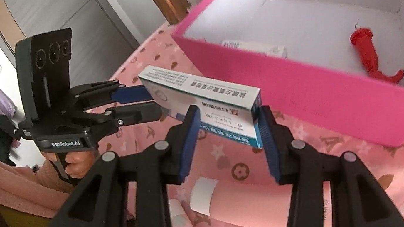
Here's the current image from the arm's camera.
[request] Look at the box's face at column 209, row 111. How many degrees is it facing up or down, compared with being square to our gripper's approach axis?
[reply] 27° down.
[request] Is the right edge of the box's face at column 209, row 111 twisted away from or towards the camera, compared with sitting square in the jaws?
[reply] Towards the camera.
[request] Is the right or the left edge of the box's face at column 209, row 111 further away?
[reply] The left edge.
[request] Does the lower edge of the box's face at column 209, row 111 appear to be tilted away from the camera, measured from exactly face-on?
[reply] Yes.
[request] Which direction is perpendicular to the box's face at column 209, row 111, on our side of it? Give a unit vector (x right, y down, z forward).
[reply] [-0.53, 0.74, -0.42]
